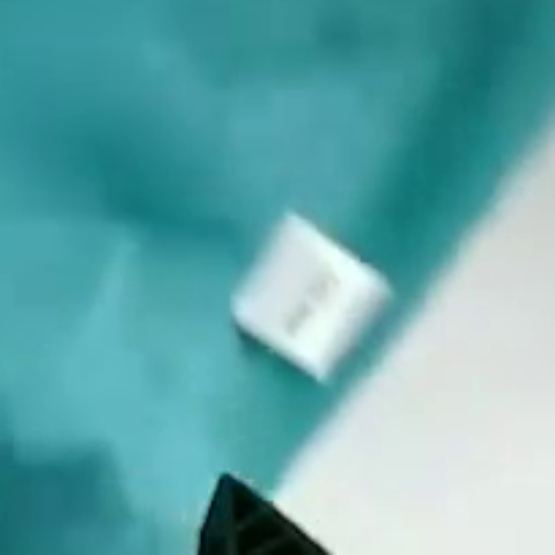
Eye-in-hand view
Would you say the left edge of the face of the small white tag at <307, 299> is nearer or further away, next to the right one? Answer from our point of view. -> Nearer.
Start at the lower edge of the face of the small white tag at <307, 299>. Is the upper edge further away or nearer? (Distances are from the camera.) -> Nearer.
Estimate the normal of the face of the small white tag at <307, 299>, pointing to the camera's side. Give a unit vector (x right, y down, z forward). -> x=0.35, y=0.44, z=-0.83
